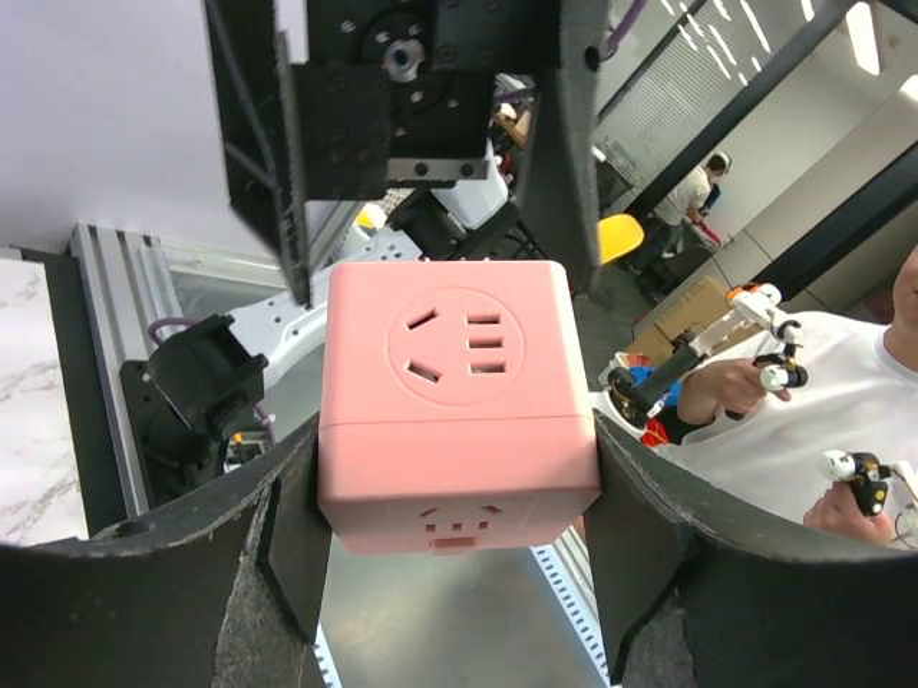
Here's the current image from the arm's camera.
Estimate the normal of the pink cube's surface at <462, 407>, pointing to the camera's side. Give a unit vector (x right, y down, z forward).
x=0.06, y=-0.50, z=-0.87
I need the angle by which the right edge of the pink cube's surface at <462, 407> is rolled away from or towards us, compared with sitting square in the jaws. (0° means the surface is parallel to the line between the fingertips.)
away by 4°
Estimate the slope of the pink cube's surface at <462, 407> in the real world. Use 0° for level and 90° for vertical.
40°
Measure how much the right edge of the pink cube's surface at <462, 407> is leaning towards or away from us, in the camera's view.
away by 4°
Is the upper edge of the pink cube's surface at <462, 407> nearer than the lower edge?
no
